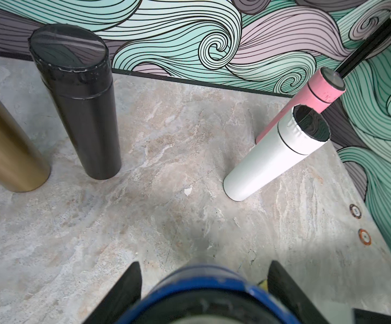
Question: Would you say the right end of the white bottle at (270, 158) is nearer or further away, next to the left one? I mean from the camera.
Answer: nearer

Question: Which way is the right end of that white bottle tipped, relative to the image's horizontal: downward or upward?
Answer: upward

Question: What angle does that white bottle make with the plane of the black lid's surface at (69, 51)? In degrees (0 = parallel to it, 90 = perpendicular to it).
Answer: 89 deg

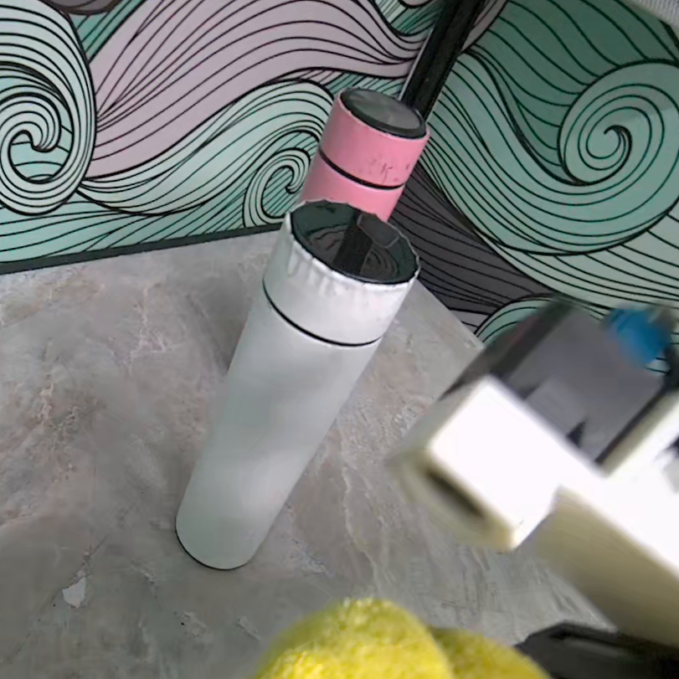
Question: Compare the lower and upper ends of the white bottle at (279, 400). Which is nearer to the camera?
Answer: the upper end

